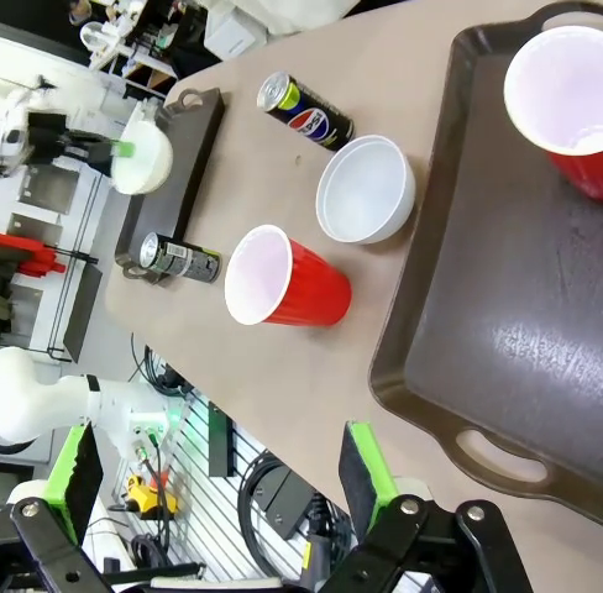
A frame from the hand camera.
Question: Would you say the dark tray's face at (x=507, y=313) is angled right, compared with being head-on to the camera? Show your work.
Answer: Normal (right, down, forward): x=-0.71, y=-0.20, z=-0.68
Result: no

